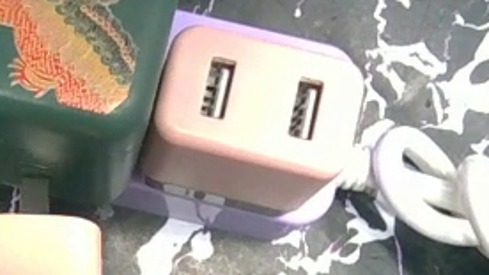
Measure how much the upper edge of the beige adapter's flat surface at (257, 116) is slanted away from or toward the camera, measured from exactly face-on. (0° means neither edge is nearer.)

Away by 16°

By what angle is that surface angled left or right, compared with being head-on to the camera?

Right by 14°

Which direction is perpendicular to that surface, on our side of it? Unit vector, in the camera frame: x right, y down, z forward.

(0.22, -0.25, -0.94)

